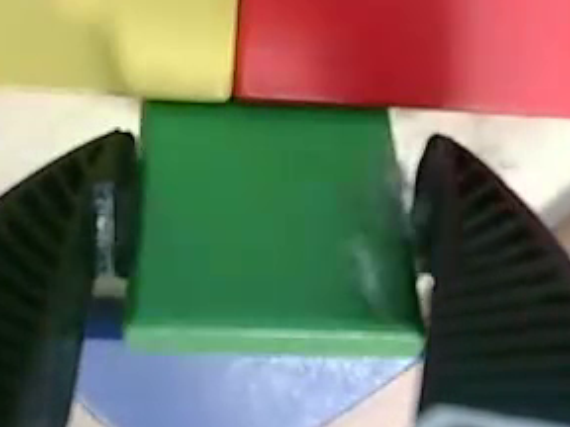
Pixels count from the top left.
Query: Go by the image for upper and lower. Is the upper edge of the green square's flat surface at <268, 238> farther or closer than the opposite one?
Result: Farther
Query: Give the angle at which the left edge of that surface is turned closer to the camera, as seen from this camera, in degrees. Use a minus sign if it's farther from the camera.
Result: 4
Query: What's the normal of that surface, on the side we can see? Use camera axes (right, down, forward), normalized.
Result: x=0.07, y=-0.54, z=-0.84
